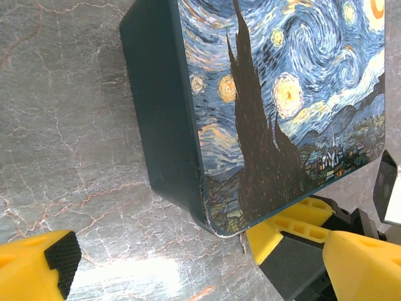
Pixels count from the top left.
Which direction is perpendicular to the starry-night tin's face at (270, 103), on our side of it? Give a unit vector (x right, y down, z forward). [0.53, 0.08, -0.84]
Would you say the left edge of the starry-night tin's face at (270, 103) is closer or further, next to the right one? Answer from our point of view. closer
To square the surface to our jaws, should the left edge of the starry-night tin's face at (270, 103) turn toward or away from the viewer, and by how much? turn it away from the viewer by 33°
